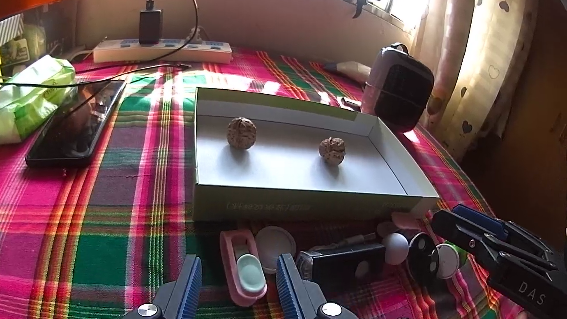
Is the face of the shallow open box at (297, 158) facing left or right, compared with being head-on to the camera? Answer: right
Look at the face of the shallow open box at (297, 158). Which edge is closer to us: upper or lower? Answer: lower
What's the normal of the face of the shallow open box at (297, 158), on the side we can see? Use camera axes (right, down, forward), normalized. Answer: [0.30, -0.75, -0.59]
